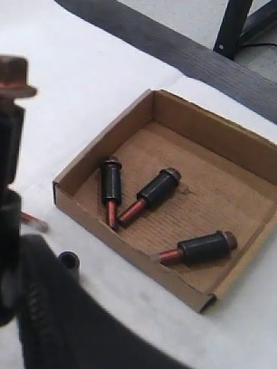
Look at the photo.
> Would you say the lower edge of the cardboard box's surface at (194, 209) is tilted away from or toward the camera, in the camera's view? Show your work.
Normal (right, down, forward): [0.13, -0.56, -0.82]
Result: Toward the camera.
